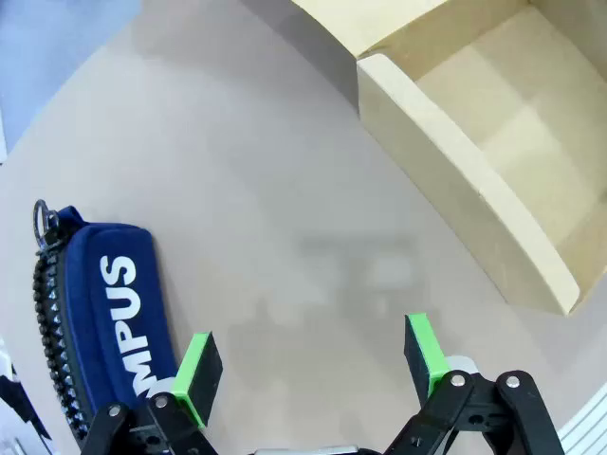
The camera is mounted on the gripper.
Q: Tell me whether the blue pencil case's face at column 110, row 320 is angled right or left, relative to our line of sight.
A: Right.
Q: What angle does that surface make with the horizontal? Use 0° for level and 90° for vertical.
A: 82°.
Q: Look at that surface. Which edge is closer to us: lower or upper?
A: The lower edge.
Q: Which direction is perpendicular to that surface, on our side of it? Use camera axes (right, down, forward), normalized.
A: [0.93, -0.27, -0.25]
